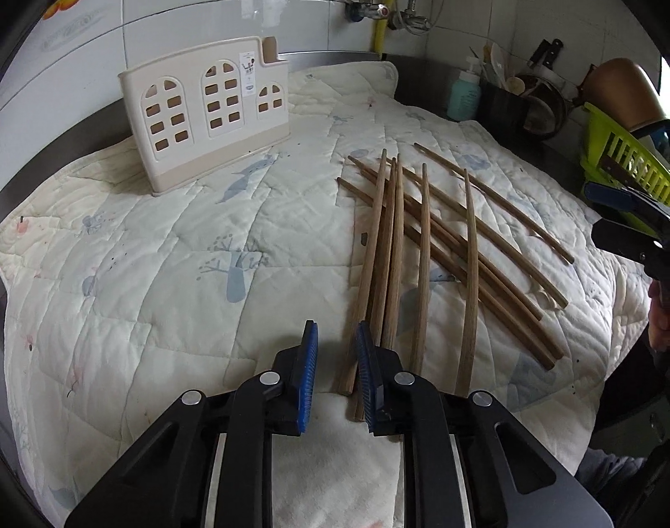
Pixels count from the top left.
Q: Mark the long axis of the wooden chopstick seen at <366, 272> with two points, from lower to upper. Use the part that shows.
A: <342, 394> and <385, 149>
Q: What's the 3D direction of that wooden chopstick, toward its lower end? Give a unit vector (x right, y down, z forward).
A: [-0.21, 0.77, -0.60]
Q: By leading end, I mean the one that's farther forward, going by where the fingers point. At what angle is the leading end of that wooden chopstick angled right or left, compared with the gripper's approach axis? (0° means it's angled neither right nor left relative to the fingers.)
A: Right by 15°
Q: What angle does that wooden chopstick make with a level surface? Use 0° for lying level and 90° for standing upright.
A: 3°
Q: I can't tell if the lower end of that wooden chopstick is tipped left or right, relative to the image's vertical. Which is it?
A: Left
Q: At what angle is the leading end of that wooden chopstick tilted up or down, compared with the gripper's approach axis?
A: Up by 37°
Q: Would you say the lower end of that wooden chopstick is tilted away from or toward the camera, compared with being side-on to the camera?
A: Toward the camera
